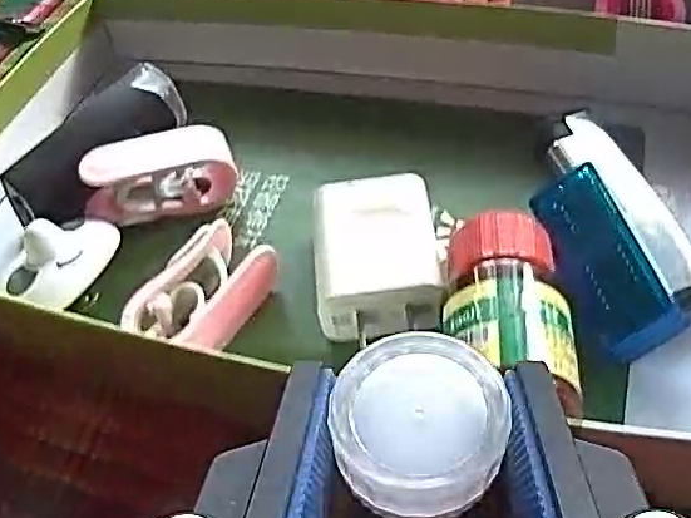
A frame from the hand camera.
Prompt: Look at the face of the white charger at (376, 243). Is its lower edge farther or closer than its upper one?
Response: closer

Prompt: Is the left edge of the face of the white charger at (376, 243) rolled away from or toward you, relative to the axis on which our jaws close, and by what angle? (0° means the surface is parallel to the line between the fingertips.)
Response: away from me by 1 deg

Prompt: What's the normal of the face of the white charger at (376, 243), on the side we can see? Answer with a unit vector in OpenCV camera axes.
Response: (-0.08, -0.63, -0.77)

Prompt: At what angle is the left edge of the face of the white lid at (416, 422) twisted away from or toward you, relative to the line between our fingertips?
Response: toward me by 1 deg

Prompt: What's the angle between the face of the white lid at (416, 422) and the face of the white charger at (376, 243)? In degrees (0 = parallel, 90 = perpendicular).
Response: 9 deg

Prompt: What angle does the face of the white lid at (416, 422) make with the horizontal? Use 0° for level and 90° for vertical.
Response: 11 deg

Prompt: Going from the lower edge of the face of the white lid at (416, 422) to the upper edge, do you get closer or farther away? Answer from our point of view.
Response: farther away

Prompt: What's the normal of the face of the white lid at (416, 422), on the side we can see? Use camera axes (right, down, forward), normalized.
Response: (-0.05, -0.51, -0.86)

